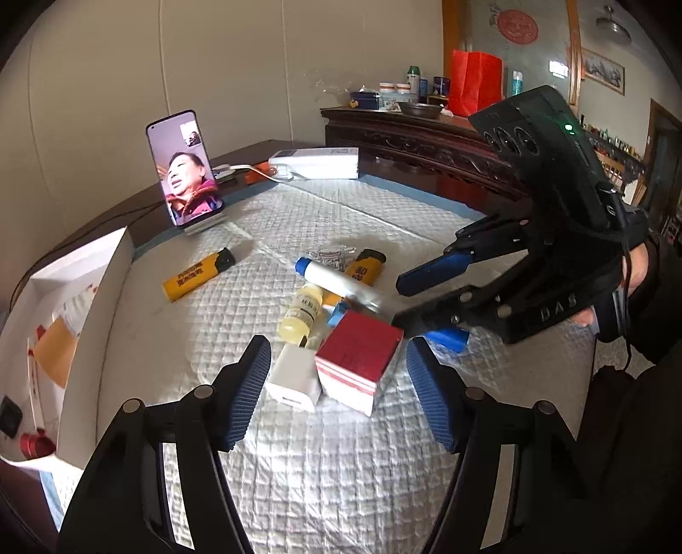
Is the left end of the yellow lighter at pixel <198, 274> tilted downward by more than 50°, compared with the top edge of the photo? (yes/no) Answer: No
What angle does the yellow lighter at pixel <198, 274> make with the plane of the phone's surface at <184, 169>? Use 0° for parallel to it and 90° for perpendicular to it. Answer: 7°
